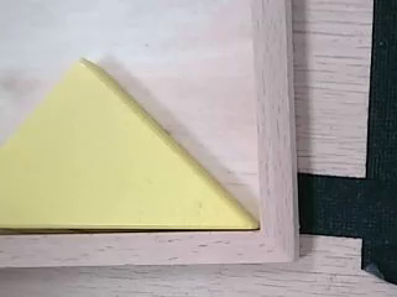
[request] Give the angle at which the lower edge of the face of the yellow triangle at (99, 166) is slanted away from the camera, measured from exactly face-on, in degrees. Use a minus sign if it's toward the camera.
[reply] -2
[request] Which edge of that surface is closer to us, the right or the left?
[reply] Right
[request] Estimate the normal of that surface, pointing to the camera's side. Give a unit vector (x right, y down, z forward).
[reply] (-0.31, -0.07, -0.95)
